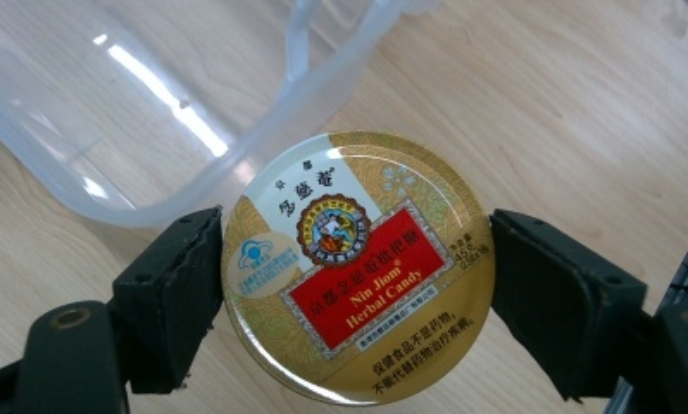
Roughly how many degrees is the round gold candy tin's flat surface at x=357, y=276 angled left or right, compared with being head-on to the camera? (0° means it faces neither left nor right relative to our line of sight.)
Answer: 9 deg right
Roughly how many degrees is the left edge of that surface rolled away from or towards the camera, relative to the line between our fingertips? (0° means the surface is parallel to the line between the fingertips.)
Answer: 3 deg towards the camera
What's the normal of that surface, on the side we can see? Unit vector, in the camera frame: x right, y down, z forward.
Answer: x=0.12, y=-0.05, z=-0.99
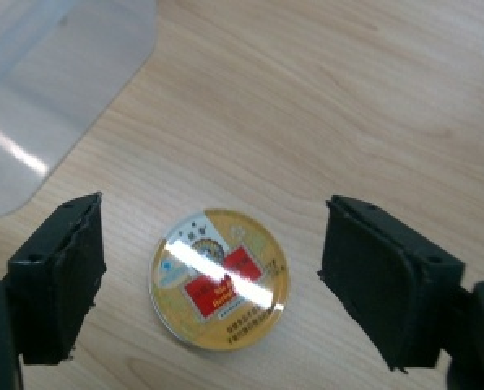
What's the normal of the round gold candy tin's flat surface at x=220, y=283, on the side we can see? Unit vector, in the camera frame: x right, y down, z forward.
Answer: x=0.18, y=-0.36, z=-0.92
